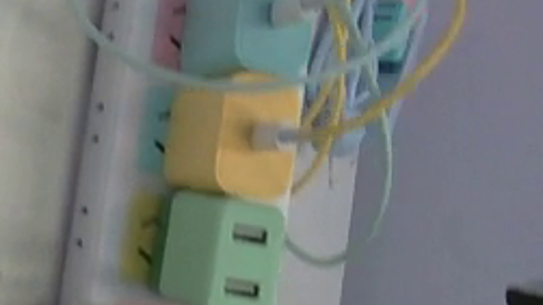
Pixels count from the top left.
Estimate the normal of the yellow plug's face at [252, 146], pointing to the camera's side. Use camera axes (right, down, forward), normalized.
[0.59, 0.04, -0.81]

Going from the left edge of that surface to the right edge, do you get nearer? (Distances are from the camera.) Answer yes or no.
no

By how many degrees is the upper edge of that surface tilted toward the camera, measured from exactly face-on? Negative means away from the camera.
2

